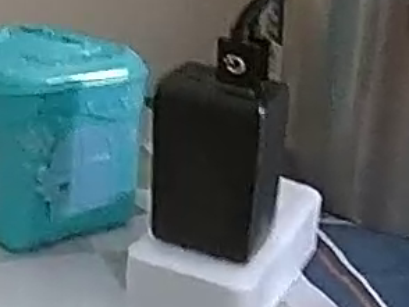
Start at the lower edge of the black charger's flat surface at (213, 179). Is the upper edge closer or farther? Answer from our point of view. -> Closer.
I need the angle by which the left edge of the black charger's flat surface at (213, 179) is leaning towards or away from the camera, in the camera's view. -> Away by 17 degrees.
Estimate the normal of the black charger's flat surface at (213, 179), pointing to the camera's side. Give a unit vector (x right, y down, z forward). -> [-0.28, 0.34, -0.90]
